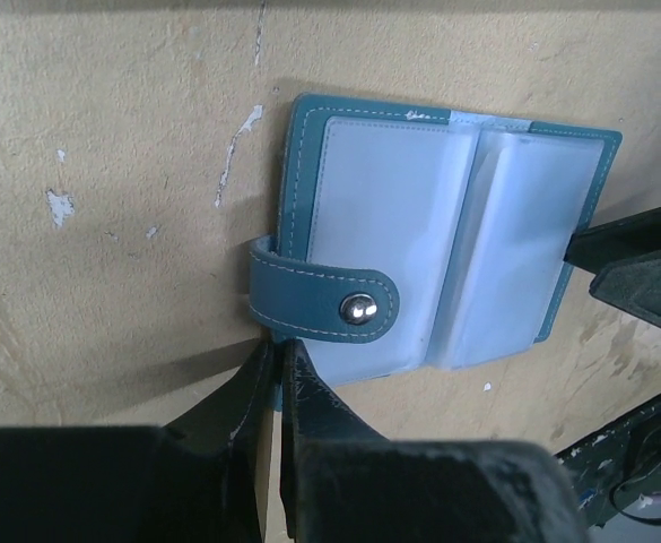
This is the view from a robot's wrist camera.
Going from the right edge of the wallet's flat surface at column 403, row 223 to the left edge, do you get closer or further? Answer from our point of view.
Closer.
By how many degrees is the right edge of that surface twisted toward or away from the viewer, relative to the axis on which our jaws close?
Away from the viewer by 24 degrees.
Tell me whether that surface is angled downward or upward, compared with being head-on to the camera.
Downward.
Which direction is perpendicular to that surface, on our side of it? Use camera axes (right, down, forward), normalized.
(0.46, 0.39, -0.80)
